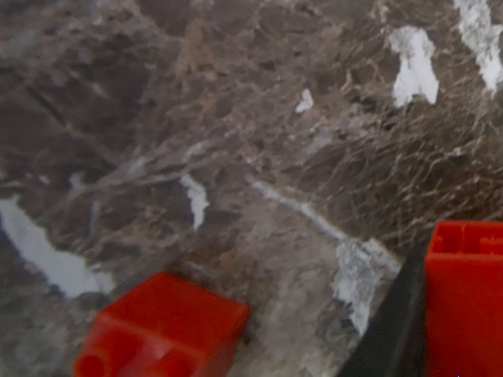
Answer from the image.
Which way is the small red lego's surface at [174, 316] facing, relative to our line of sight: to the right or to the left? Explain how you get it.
Normal (right, down, forward): [0.25, -0.86, -0.44]
Result: Right.
